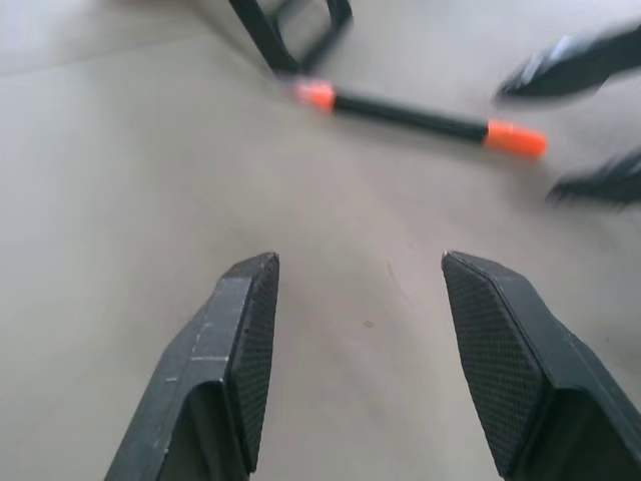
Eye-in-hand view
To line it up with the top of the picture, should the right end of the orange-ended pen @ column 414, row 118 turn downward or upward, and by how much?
Turn it 13° upward
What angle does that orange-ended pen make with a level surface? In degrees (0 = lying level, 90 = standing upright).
1°
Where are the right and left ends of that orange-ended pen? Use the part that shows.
column 546, row 148 and column 293, row 91
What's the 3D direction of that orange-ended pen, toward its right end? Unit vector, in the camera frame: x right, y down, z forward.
[0.98, 0.22, -0.01]
